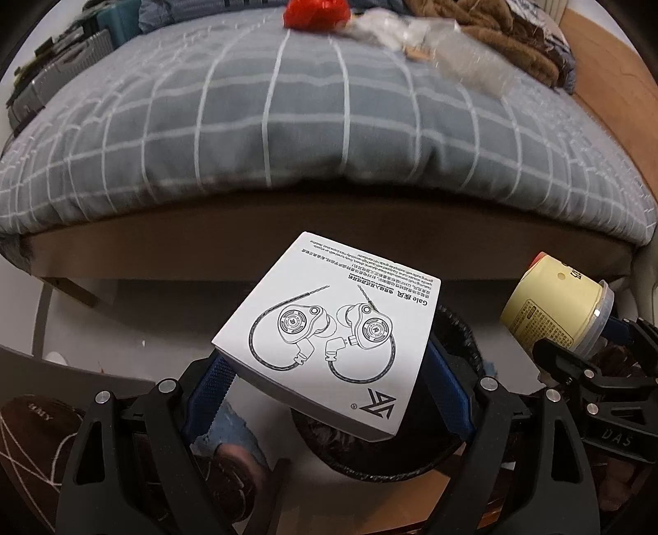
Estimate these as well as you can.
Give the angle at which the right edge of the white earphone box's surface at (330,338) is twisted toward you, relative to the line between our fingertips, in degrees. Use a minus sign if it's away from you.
0

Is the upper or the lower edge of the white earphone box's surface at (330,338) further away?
upper

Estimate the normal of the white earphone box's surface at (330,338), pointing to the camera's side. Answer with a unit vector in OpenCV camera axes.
[0.03, -0.67, -0.74]

